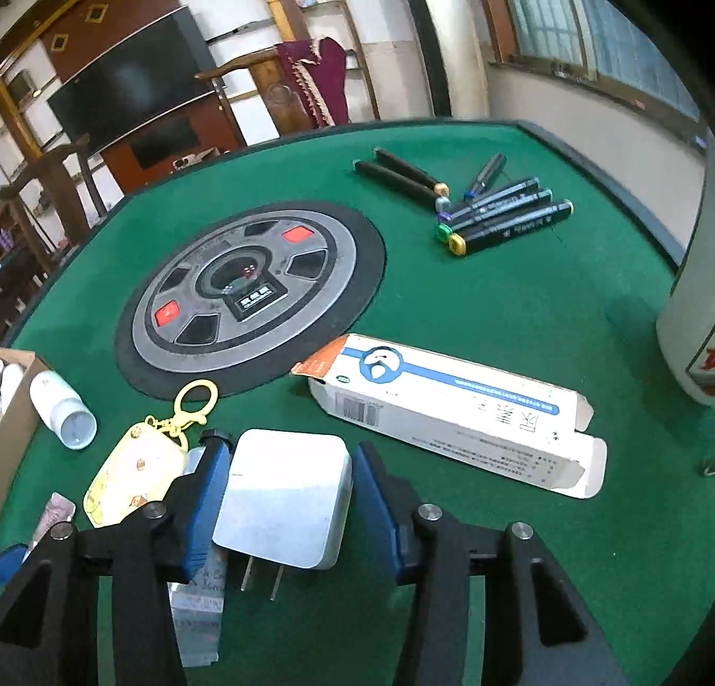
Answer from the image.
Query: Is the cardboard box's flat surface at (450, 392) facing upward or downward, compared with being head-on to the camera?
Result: up
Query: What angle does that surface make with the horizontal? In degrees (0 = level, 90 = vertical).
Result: 0 deg
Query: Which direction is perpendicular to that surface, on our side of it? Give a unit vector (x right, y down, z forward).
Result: [-0.14, -0.63, -0.77]
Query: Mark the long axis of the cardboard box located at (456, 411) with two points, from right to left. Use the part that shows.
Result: (608, 467) and (297, 355)
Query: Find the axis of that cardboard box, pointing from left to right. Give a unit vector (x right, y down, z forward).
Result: [0.90, 0.27, -0.35]
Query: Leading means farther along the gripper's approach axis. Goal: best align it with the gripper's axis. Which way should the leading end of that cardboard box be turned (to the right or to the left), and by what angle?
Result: turn it right by 54 deg
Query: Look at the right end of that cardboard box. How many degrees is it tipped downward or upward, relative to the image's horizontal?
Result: down by 20 deg
